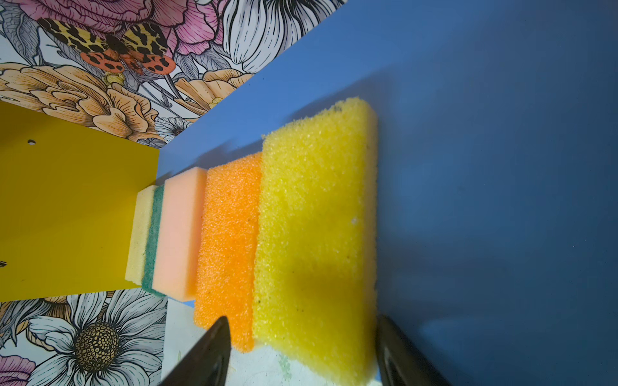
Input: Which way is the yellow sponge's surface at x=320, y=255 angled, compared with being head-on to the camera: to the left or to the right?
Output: left
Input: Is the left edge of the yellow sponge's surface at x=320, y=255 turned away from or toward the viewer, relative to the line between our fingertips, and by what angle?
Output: 41 deg away
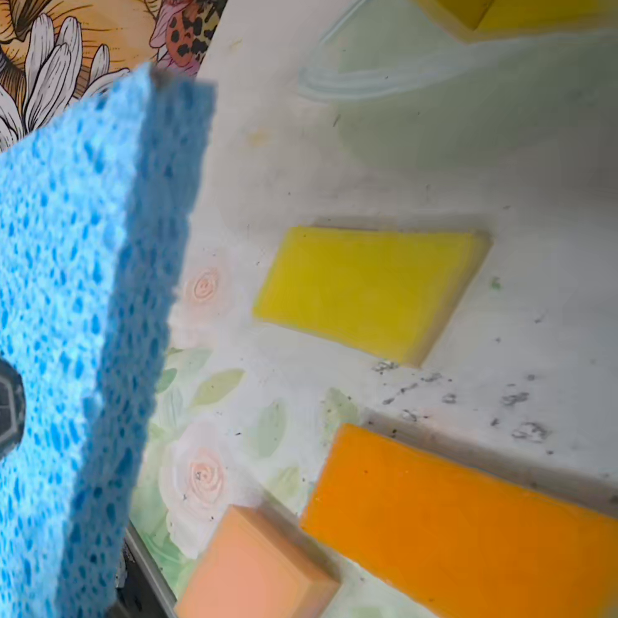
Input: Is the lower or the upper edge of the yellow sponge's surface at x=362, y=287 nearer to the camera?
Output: lower
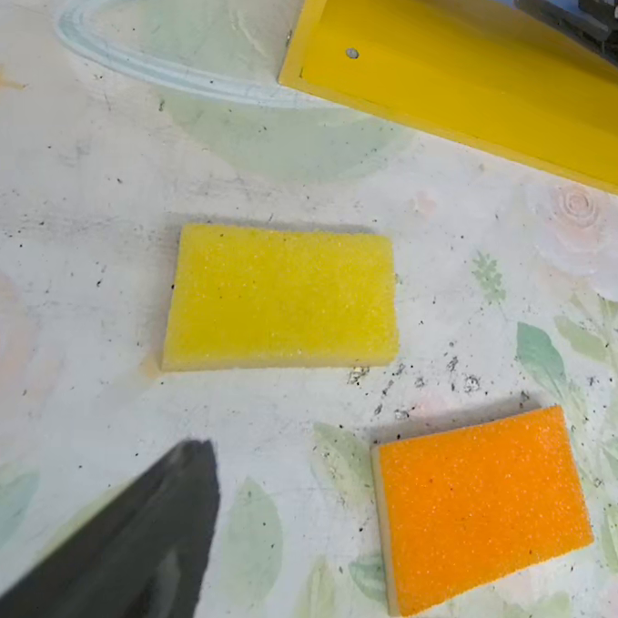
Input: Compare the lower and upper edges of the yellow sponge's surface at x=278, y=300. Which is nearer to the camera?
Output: lower
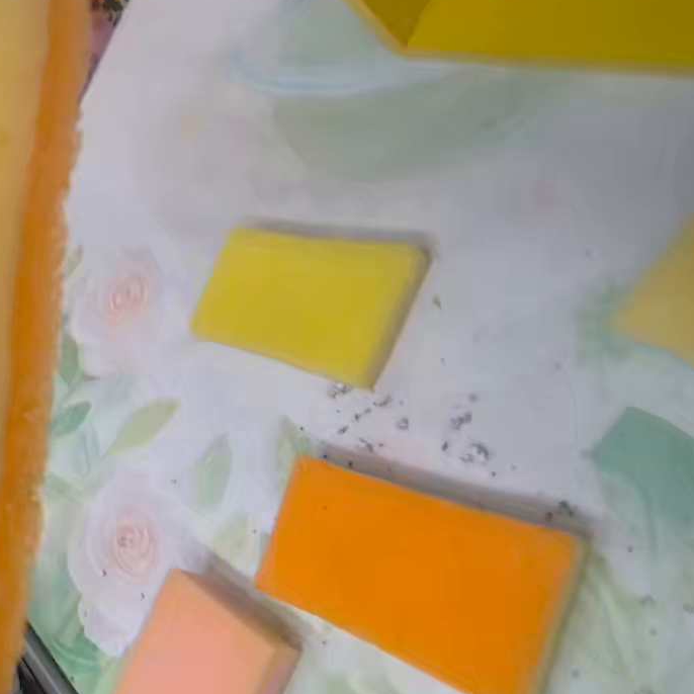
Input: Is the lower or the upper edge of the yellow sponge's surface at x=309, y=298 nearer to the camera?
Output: lower
